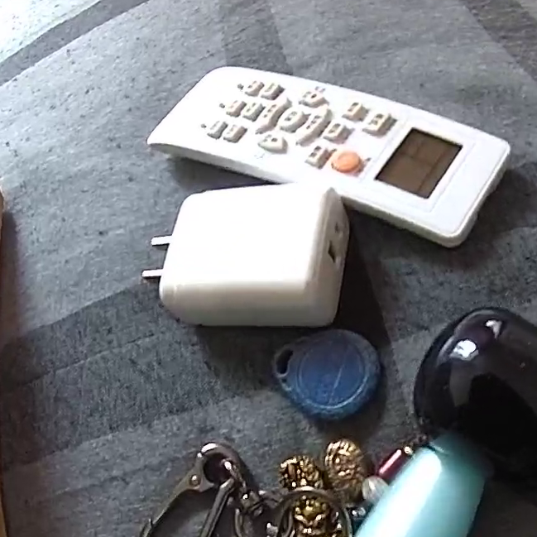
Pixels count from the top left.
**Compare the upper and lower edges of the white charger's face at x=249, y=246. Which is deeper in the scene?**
upper

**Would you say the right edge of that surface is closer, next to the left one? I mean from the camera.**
yep

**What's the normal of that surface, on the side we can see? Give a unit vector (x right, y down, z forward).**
x=-0.34, y=-0.44, z=-0.83

